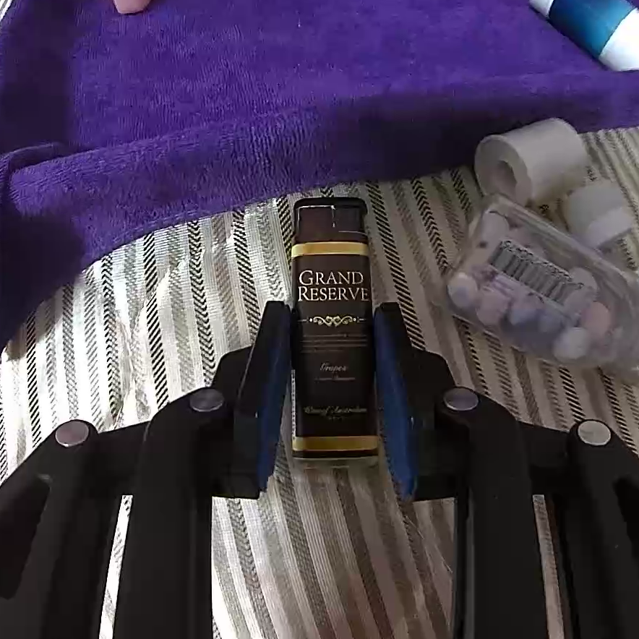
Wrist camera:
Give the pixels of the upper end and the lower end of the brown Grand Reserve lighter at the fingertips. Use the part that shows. (x=328, y=197) and (x=338, y=460)
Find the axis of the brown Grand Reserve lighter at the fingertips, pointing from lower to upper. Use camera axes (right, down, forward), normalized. (-0.03, -0.98, 0.19)
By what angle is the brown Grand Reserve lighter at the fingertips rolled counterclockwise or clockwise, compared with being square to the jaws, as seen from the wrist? 3° counterclockwise
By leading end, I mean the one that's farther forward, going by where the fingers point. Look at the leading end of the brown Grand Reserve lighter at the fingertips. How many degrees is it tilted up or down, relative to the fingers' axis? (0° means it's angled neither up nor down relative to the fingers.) 49° up
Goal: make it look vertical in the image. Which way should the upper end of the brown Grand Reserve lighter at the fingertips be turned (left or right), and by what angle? Turn it 2° right
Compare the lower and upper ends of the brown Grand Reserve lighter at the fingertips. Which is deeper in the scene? Upper
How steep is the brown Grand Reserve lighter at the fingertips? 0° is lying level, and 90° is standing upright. 1°
